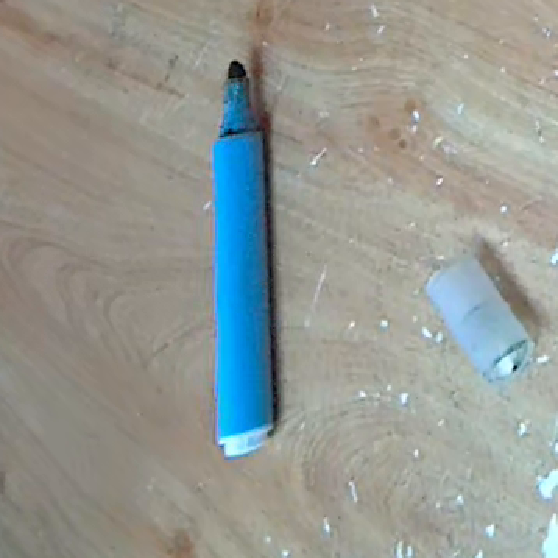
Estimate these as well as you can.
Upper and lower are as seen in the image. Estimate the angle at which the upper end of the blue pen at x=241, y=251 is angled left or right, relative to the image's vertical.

1 deg left

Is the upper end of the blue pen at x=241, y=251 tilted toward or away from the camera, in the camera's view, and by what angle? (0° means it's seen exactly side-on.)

5 deg away

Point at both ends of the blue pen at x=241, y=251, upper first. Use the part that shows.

x=237, y=63 and x=246, y=453

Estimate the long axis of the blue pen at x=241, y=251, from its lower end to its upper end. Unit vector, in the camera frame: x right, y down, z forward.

x=-0.13, y=-0.99, z=0.06

